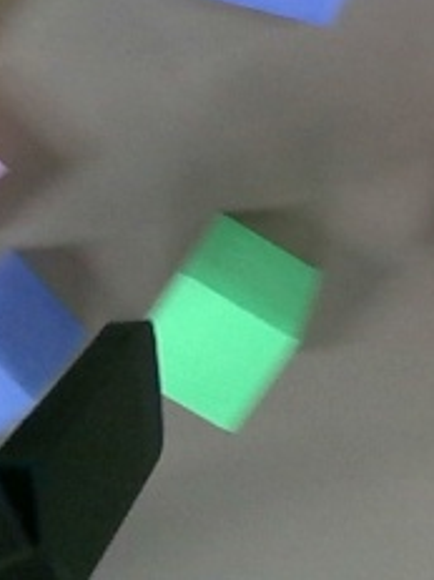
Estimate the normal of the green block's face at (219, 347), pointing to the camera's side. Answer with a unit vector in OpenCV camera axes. x=-0.27, y=0.49, z=-0.83
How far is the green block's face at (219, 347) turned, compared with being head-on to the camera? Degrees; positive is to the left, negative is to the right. 18
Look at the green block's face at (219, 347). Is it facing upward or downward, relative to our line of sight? down
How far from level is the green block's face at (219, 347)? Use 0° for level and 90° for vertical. 1°
